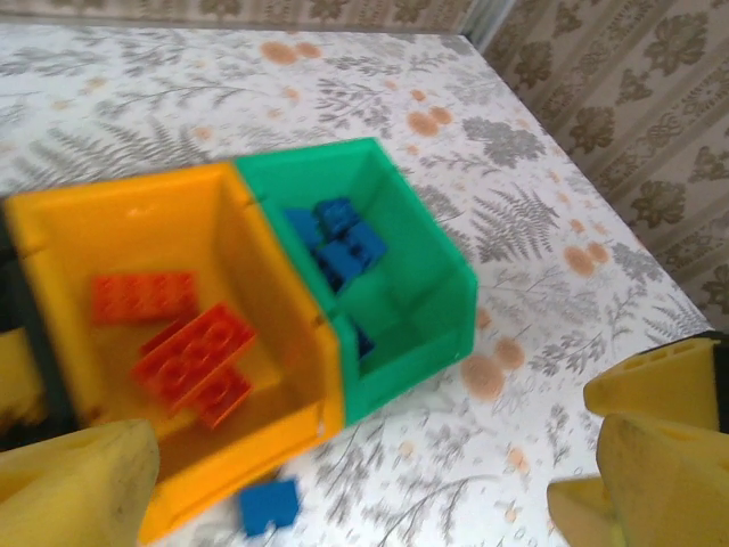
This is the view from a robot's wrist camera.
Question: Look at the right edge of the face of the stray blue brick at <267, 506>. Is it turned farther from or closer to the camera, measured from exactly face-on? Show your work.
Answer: Normal (right, down, forward): x=0.37, y=-0.50, z=-0.78
Result: farther

